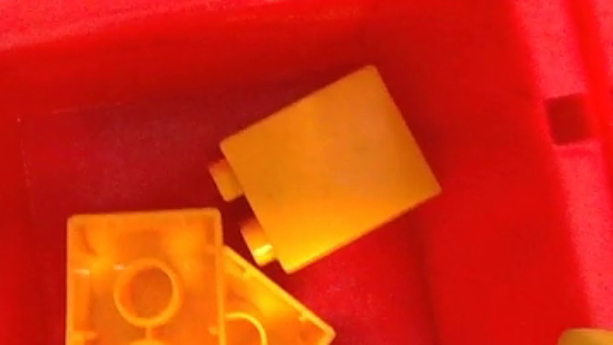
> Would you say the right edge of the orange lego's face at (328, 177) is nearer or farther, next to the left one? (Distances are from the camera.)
Farther
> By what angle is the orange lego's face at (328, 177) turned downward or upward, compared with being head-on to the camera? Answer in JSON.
{"direction": "down", "degrees": 1}
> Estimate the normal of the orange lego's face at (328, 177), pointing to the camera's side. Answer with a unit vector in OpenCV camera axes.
[0.12, 0.00, -0.99]
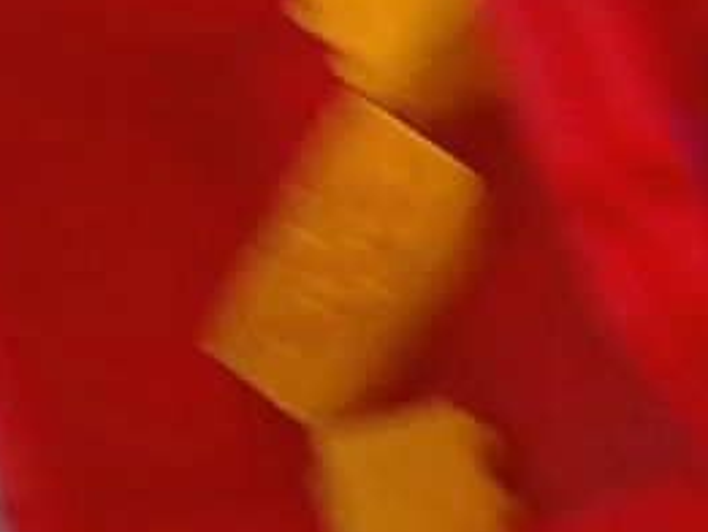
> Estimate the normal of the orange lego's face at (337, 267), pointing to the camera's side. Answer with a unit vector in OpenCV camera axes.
[-0.45, -0.15, -0.88]
